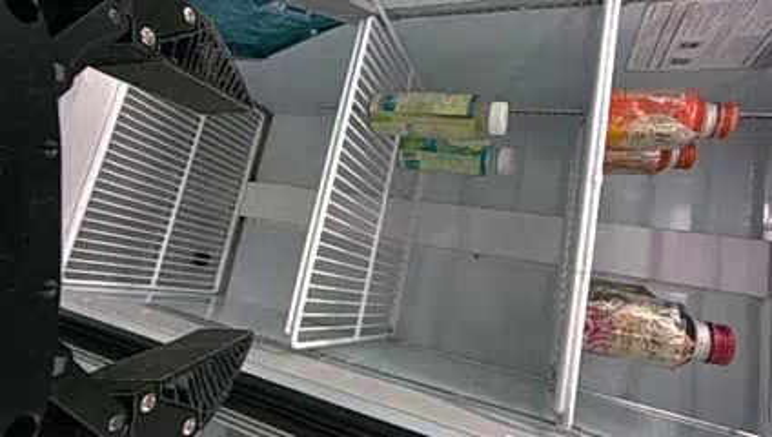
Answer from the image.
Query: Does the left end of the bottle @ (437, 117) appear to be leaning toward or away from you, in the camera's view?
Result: Away
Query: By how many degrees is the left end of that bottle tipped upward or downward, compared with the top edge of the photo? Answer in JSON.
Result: {"direction": "up", "degrees": 3}
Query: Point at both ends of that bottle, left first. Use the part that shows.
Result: (370, 113) and (507, 121)
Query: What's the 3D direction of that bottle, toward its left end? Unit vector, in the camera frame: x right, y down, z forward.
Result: (-0.93, -0.14, 0.35)
